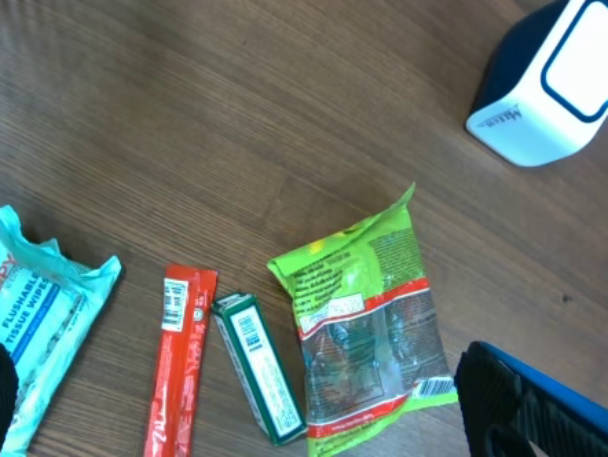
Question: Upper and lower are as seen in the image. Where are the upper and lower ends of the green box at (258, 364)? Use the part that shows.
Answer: (231, 294) and (287, 441)

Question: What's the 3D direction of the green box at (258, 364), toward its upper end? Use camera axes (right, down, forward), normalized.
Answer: (-0.35, -0.93, -0.08)

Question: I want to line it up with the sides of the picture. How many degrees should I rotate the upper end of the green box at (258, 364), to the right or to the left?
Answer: Turn it 21° right

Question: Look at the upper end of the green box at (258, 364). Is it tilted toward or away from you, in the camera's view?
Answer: Toward

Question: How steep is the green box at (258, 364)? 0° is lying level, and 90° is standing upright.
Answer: 2°

